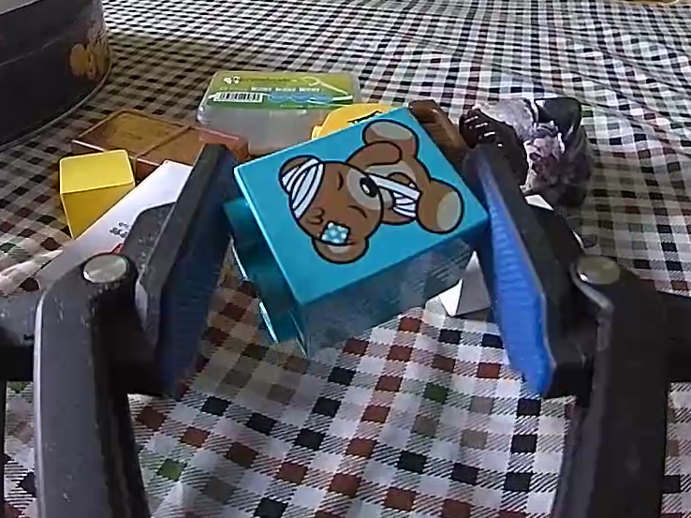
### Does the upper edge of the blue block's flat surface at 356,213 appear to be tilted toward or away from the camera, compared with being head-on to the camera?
Away

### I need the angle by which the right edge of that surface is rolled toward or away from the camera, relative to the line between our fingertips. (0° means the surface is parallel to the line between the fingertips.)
Away by 2 deg

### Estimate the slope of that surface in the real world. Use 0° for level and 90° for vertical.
22 deg

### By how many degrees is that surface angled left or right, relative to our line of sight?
Right by 4 deg

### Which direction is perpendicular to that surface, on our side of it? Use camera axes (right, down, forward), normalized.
x=0.04, y=-0.45, z=-0.89

